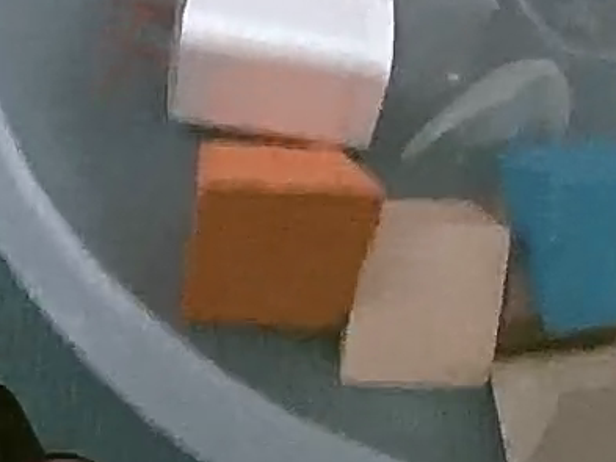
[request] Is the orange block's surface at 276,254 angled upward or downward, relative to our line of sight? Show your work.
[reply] Normal (right, down, forward): x=0.04, y=0.76, z=-0.65
Result: down
